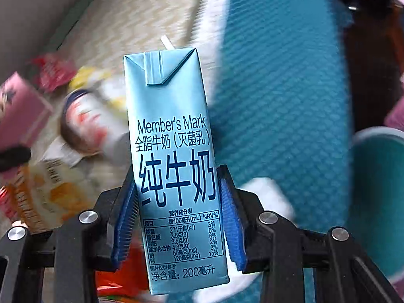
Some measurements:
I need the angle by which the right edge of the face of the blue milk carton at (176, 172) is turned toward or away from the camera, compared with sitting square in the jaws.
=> 1 degree away
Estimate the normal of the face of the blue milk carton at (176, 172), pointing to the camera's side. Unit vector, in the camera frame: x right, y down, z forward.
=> (0.12, -0.06, -0.99)
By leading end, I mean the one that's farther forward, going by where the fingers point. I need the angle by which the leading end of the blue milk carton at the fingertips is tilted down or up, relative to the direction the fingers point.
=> 62 degrees up
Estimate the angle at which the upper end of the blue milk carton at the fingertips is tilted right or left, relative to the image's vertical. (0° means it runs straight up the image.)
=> 6 degrees left
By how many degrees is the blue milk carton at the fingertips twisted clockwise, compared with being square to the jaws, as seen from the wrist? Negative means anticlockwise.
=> -7
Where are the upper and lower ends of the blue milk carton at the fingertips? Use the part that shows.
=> (163, 50) and (187, 291)
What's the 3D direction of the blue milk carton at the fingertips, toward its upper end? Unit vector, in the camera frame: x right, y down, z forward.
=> (-0.11, -0.99, 0.05)
